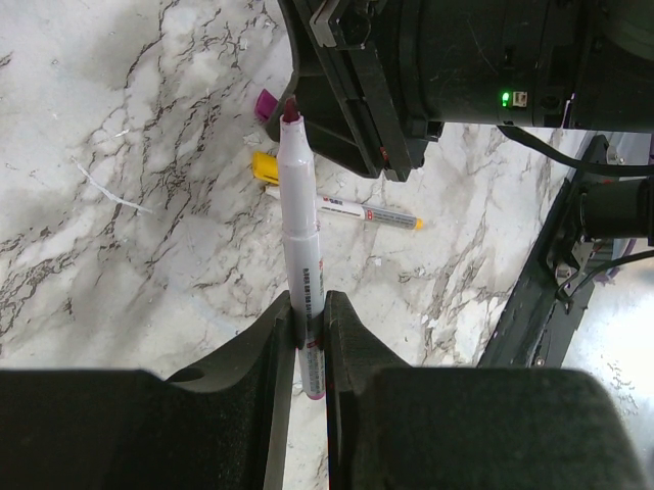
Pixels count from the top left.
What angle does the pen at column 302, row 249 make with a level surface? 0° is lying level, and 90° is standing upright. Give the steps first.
Ends: upper column 289, row 98; lower column 315, row 399
Axis, lower to upper (right, down, forward): [-0.02, -0.74, -0.67]
Up: [0.54, 0.00, -0.84]
Result: 34 degrees
